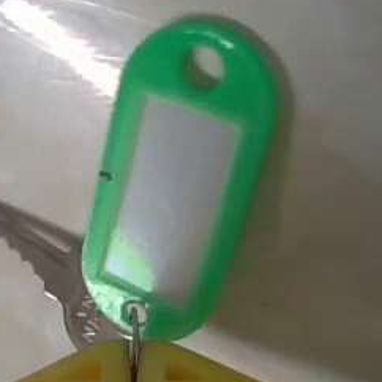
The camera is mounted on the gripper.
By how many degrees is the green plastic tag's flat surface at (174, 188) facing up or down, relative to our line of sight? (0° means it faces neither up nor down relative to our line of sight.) 25° down
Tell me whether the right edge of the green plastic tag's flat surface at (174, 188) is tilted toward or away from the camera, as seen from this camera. toward
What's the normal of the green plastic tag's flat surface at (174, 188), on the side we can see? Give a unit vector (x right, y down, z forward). (-0.35, 0.39, -0.85)
